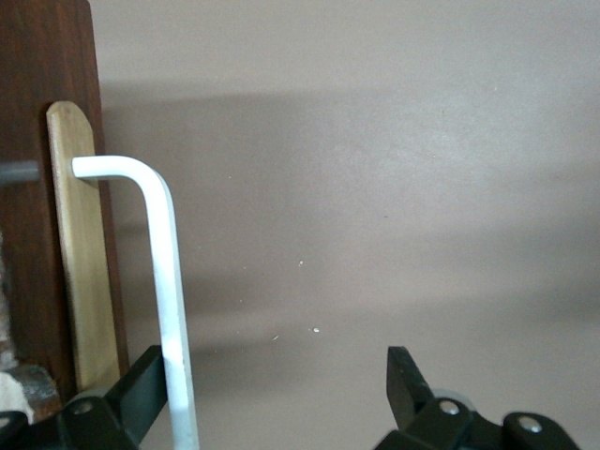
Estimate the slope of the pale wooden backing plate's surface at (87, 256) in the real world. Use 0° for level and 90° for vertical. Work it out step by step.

Normal (right, down, forward): [0.93, -0.13, -0.34]
Up: [0.05, 0.01, -1.00]
Result: 67°

